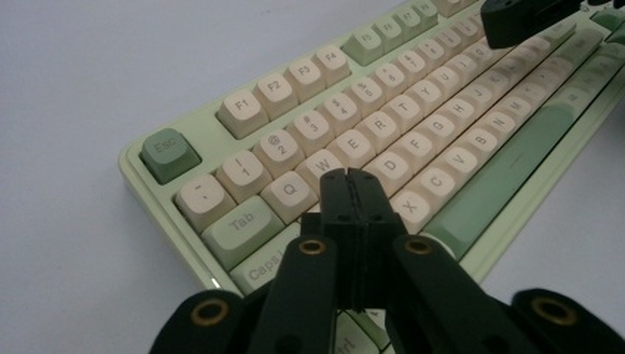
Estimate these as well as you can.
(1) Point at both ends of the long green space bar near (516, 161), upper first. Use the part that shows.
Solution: (623, 47) and (437, 246)
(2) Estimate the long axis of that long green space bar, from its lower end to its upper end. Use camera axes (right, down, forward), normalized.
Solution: [0.74, -0.53, 0.41]
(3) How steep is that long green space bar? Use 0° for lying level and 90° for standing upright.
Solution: 0 degrees
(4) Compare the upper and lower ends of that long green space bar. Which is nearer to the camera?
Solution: lower
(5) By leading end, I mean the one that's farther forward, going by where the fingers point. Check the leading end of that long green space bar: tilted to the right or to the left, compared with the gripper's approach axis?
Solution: right
